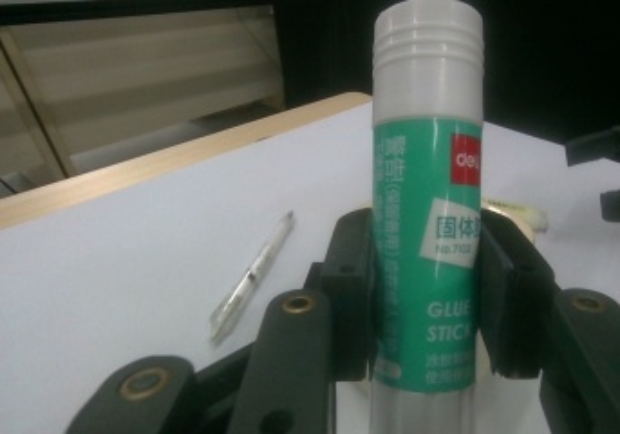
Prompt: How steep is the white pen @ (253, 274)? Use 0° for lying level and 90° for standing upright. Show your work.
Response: Ends: lower (209, 342); upper (293, 213)
Axis, upper to lower (right, down, forward): (-0.33, 0.57, -0.75)
Up: (-0.05, -0.81, -0.59)
Result: 0°.

